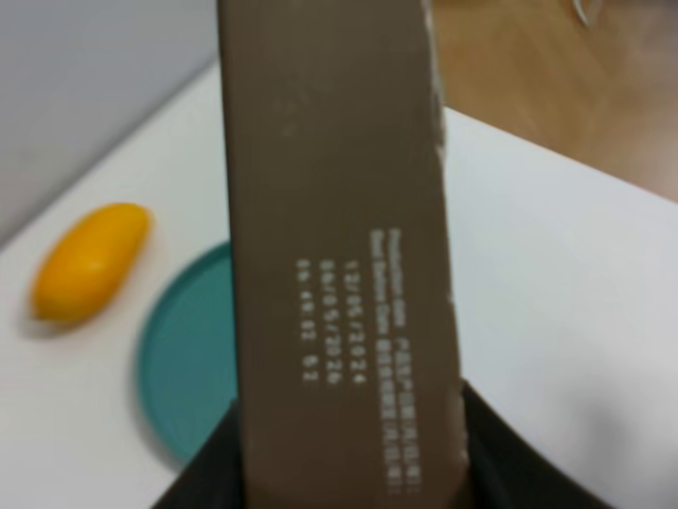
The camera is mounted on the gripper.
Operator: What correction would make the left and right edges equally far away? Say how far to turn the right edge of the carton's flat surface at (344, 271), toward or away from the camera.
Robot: 0°.
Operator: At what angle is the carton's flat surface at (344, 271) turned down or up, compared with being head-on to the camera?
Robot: Up by 2°.
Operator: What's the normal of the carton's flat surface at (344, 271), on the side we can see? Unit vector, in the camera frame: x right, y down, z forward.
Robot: [-0.02, -0.07, -1.00]
